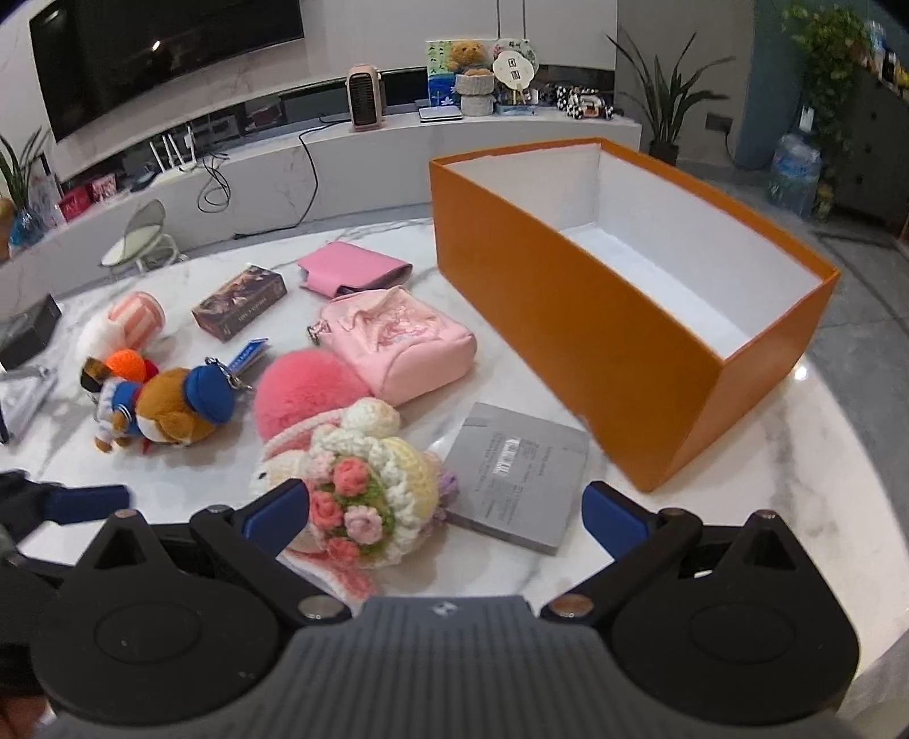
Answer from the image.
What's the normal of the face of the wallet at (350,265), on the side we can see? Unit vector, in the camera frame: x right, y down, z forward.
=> (0.00, -0.74, -0.68)
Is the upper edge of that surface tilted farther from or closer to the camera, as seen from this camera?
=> farther
